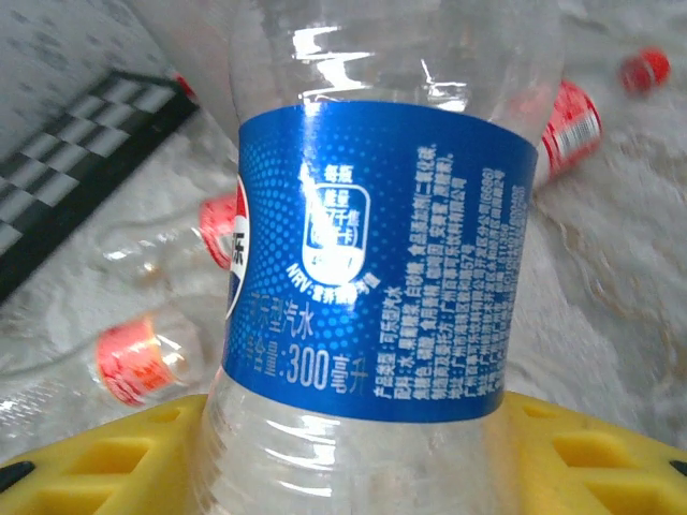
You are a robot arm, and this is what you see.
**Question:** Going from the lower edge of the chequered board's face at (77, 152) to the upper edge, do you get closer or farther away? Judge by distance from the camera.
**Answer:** farther away

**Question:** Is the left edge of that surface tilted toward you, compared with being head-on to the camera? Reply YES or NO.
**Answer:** NO

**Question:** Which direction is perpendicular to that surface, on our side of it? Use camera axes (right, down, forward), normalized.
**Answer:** x=-0.28, y=-0.55, z=-0.79

